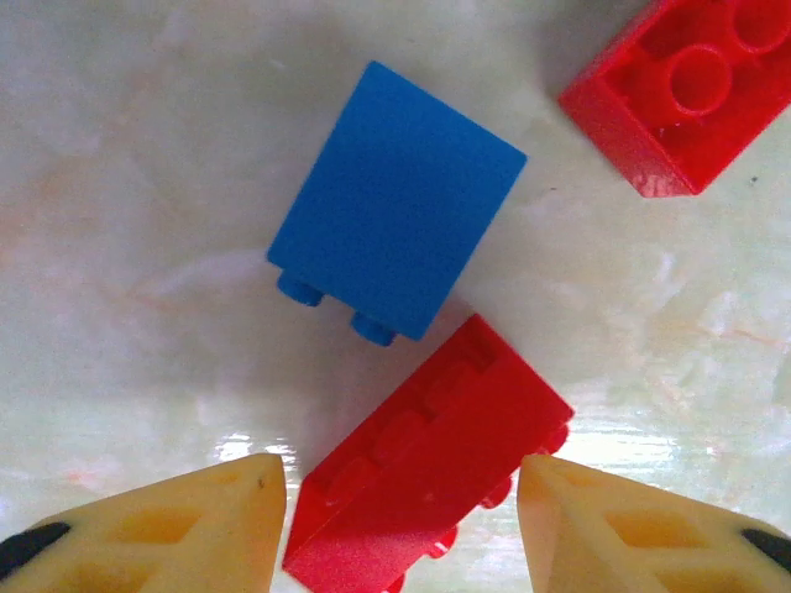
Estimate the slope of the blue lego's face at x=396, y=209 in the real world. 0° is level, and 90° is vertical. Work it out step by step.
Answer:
Normal (right, down, forward): (0.05, 0.18, -0.98)
Up: (0.05, 0.18, -0.98)
Result: 0°
